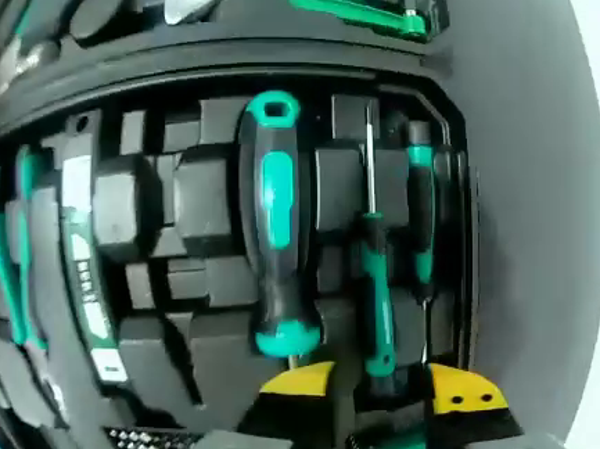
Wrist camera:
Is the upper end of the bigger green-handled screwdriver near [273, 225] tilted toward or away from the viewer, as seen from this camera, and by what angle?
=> 3 deg toward.
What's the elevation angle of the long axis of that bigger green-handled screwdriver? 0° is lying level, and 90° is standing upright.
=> 0 deg.
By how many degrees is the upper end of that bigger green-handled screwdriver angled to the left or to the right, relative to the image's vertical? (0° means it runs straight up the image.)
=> 6 deg left.
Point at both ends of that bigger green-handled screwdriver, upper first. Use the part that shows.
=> [267, 90] and [294, 358]
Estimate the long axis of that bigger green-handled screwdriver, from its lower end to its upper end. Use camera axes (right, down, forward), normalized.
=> [-0.10, -0.99, -0.05]
